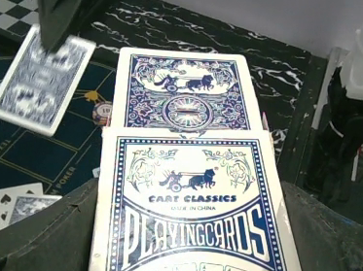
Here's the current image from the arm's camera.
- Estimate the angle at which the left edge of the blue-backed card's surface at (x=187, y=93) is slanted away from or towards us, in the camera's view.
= towards us by 5 degrees
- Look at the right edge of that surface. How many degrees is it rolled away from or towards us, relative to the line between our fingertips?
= away from us by 4 degrees
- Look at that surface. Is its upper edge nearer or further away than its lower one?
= further away
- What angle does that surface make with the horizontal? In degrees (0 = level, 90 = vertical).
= 6 degrees
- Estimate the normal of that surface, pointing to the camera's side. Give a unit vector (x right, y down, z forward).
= (0.05, -0.69, -0.72)
